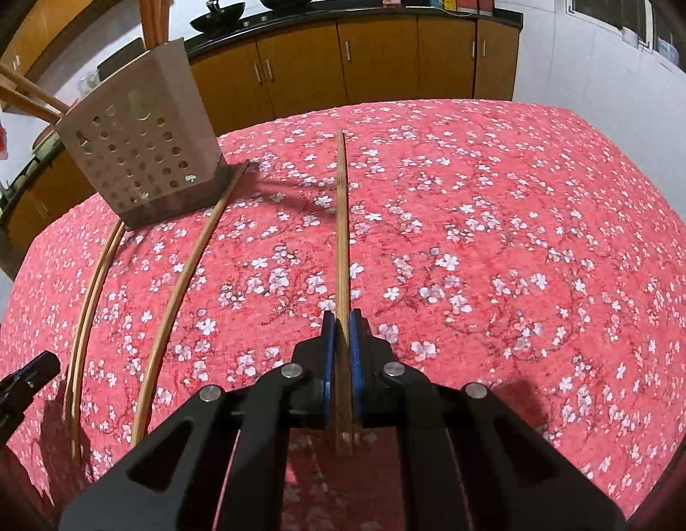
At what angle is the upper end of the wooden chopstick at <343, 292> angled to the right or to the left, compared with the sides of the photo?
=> 0 deg
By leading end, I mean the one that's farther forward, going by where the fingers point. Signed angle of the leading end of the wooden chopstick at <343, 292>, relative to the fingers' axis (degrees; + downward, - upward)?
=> -35
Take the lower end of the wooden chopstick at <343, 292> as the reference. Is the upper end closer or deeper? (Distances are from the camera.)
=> Deeper
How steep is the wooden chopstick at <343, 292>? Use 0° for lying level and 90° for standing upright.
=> 1 deg
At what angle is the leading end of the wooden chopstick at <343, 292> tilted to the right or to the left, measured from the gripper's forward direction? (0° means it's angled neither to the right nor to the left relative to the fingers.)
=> 0 deg
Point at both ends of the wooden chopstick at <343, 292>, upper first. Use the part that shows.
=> <341, 128> and <344, 455>
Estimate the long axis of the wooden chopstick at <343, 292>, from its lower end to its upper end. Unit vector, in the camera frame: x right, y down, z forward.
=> (-0.01, -0.80, 0.60)
